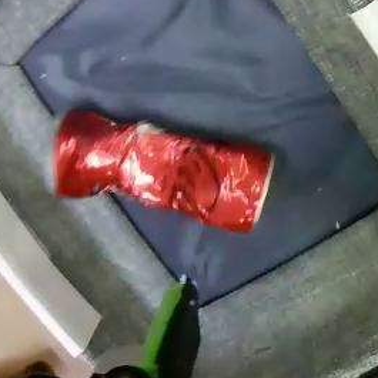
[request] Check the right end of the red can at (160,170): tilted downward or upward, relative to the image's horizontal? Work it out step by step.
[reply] Ends: right (267,194); left (53,145)
Result: downward
